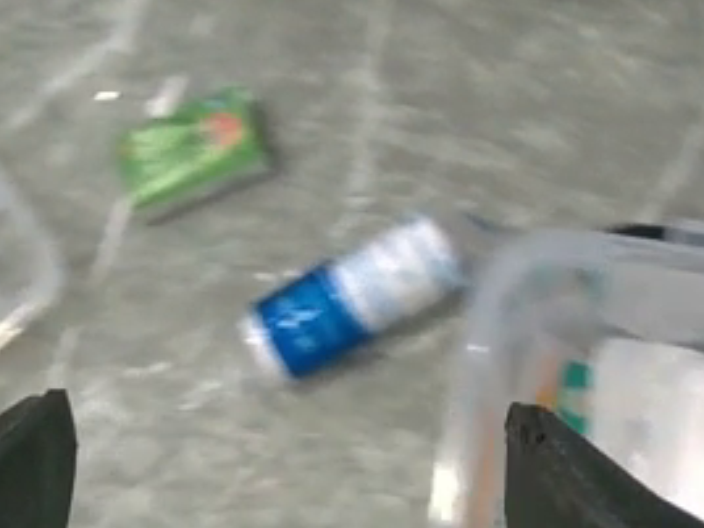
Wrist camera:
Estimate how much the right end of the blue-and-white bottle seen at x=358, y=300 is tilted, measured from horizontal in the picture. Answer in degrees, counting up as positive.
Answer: 29
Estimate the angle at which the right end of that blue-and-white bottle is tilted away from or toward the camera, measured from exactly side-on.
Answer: Toward by 1°.
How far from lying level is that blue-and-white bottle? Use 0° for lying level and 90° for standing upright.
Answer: 1°.
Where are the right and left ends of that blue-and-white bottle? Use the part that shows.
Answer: x=461, y=242 and x=255, y=358
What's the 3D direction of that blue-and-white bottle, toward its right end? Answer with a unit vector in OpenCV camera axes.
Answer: [0.87, -0.49, -0.01]
